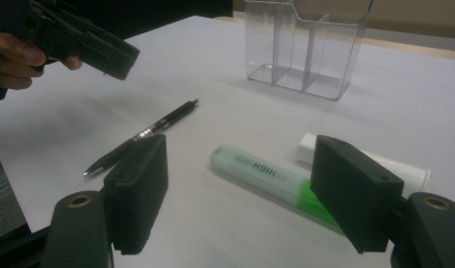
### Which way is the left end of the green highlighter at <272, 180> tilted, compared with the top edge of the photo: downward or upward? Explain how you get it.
Ends: left <214, 149>; right <341, 217>
Result: upward

